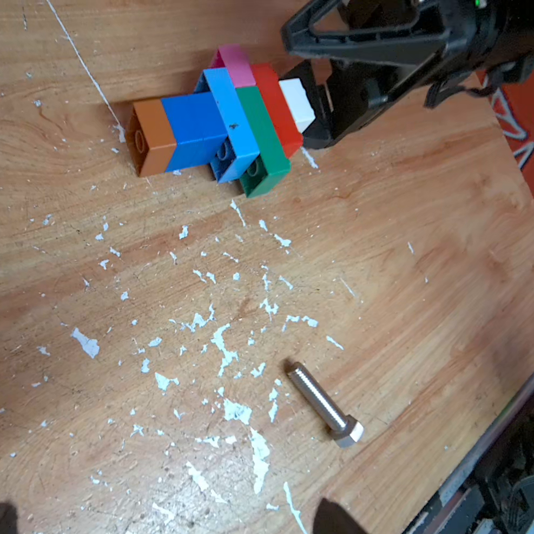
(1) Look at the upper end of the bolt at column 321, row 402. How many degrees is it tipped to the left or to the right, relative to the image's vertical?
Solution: Left by 39°.
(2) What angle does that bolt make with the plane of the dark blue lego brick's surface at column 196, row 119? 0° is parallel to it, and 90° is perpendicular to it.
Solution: 0°.
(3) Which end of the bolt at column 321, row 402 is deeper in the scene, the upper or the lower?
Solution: Lower.
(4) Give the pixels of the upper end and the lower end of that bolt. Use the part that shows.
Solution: column 291, row 365 and column 355, row 443
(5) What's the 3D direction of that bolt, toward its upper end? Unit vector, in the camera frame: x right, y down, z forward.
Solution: (-0.64, -0.76, -0.11)
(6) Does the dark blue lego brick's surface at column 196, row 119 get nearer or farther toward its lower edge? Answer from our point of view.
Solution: Nearer.
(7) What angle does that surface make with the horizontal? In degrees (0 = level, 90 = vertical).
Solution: 6°.
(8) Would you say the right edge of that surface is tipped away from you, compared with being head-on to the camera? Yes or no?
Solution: Yes.
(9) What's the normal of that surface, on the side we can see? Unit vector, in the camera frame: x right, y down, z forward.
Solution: (0.53, -0.33, -0.78)
